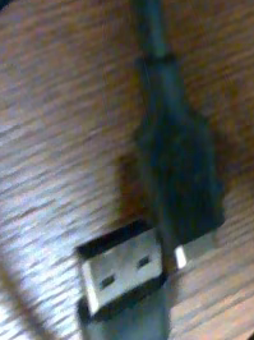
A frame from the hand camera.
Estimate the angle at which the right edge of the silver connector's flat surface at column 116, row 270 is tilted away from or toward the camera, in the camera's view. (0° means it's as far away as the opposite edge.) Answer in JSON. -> {"direction": "toward", "degrees": 6}
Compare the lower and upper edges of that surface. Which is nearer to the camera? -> upper
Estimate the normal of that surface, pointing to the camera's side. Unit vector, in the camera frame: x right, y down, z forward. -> [-0.10, 0.46, -0.88]
